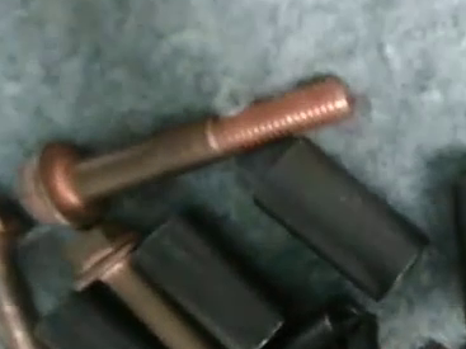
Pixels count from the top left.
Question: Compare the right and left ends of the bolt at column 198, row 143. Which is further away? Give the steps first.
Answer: Ends: left column 22, row 204; right column 348, row 91
Axis, right to left (right, down, forward): x=-0.85, y=0.31, z=0.43
Result: left

